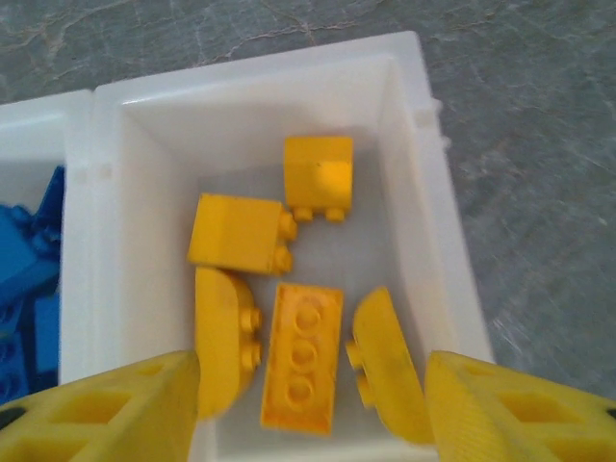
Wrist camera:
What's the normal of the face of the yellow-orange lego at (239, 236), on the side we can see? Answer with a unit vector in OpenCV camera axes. [-0.07, -0.24, -0.97]
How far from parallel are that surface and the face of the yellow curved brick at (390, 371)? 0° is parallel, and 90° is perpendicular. 4°
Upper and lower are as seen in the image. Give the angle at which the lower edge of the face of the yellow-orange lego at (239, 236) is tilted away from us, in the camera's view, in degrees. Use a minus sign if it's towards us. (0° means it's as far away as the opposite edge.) -14
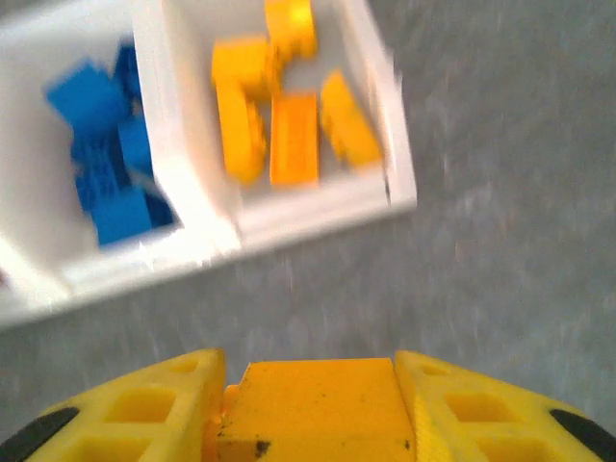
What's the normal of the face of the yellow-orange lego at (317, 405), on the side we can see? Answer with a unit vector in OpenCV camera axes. [-0.05, -0.97, -0.23]
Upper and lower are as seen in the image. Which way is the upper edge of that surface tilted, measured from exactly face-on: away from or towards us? away
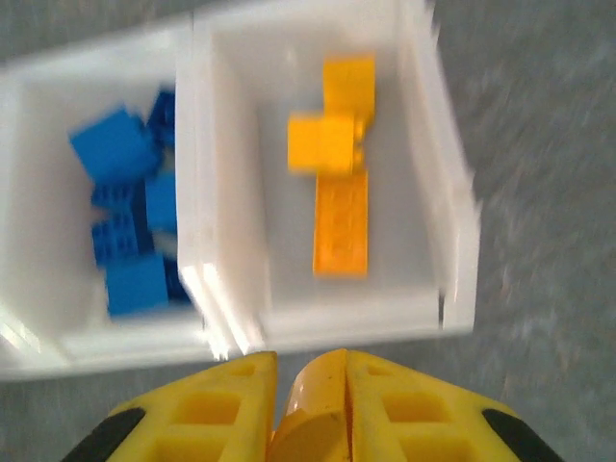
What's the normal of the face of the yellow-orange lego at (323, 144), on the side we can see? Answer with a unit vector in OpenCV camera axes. [-0.11, 0.12, -0.99]
